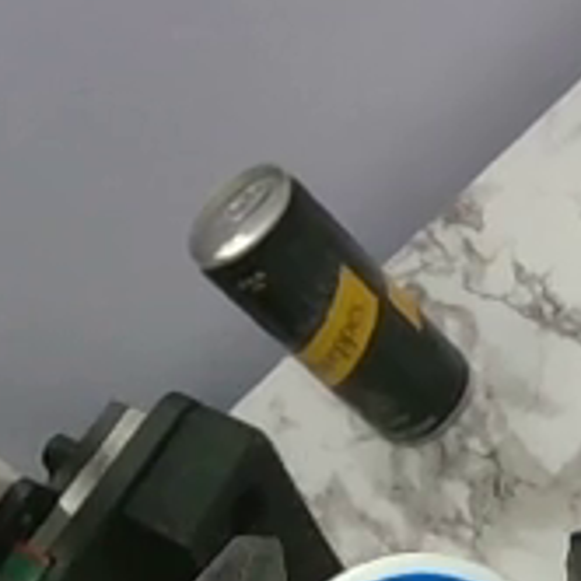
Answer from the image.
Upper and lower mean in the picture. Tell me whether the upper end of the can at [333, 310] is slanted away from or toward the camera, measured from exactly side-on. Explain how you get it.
Ends: upper [219, 190]; lower [444, 427]
Axis, lower to upper (right, down, forward): x=-0.59, y=-0.61, z=-0.52
Result: toward the camera

